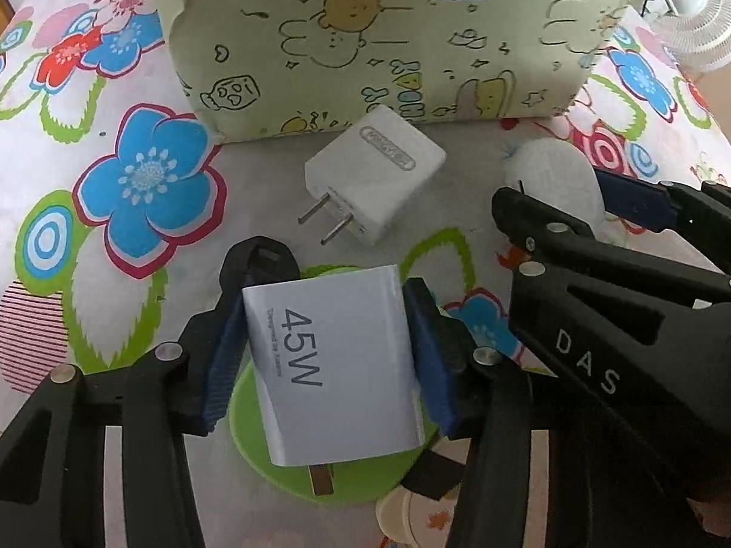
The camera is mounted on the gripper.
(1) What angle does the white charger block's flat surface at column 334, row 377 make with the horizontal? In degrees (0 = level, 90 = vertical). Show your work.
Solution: Normal (right, down, forward): [0.00, -0.14, -0.99]
Up: [0.11, -0.26, -0.96]
Result: 9°
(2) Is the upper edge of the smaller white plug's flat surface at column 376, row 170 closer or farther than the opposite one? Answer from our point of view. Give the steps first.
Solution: Normal (right, down, forward): [0.10, -0.23, -0.97]
Result: farther
